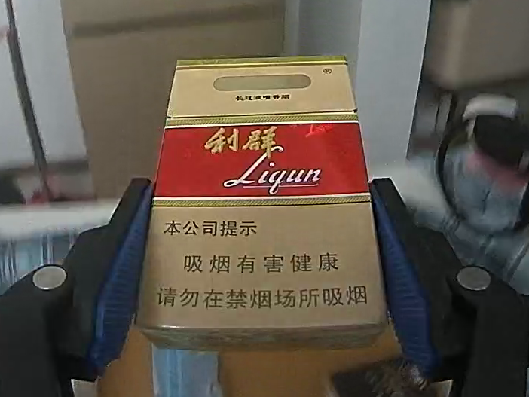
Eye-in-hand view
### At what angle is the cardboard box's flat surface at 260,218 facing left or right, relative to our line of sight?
2° left

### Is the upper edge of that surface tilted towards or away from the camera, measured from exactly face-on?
away

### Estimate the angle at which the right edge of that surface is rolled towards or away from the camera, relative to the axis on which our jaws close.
2° towards

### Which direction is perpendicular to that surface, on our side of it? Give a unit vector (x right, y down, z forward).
[-0.02, -0.48, -0.88]

